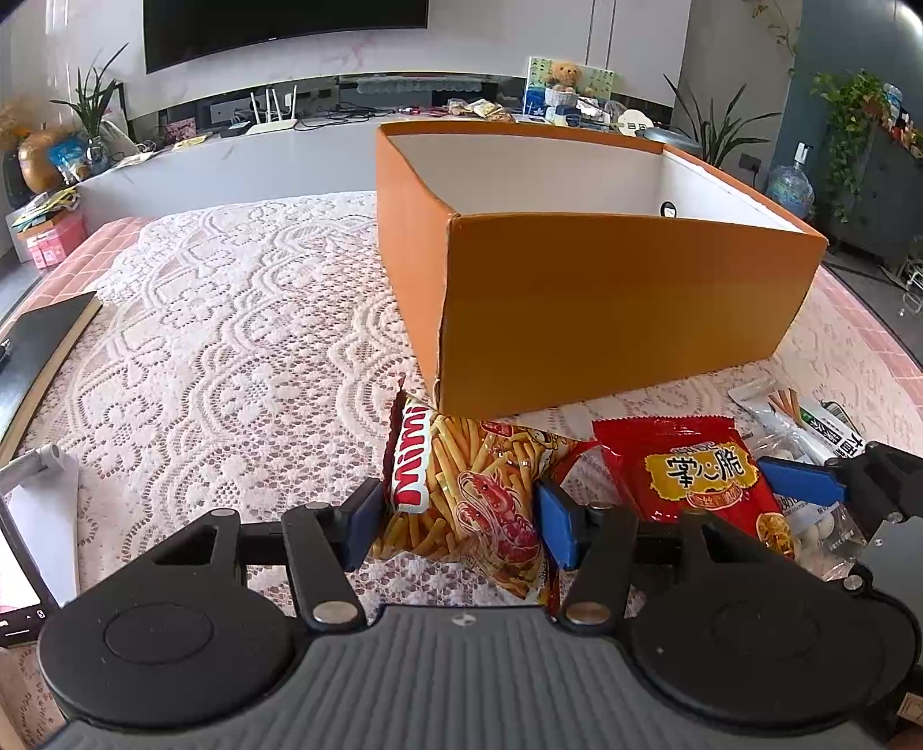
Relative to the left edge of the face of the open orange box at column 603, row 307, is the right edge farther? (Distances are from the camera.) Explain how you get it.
Normal (right, down, forward): x=0.29, y=0.67, z=-0.68
Result: yes
